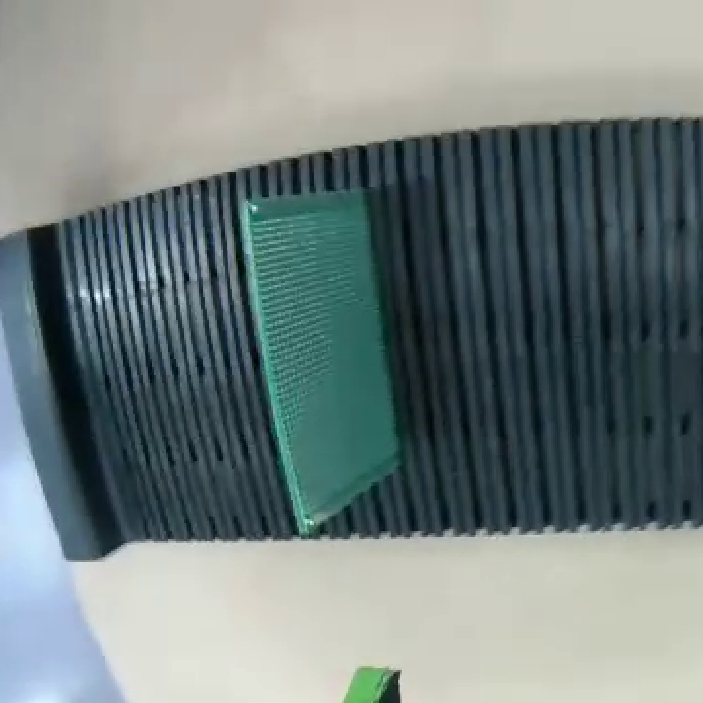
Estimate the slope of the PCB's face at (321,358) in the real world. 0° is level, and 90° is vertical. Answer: 77°
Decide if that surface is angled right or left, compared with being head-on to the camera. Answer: right
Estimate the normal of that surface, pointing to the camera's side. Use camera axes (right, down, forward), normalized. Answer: x=0.83, y=-0.04, z=-0.56
